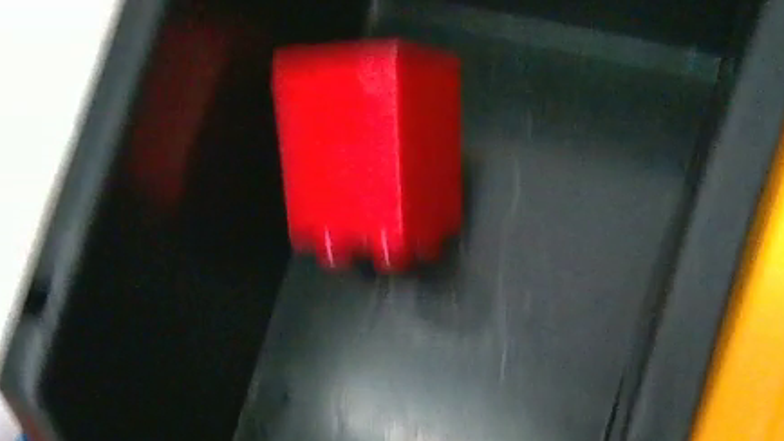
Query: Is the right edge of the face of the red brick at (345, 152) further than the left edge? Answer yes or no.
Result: No
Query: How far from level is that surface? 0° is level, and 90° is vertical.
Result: 26 degrees
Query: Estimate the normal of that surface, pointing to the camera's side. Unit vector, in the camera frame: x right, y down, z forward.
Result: (-0.43, 0.08, -0.90)
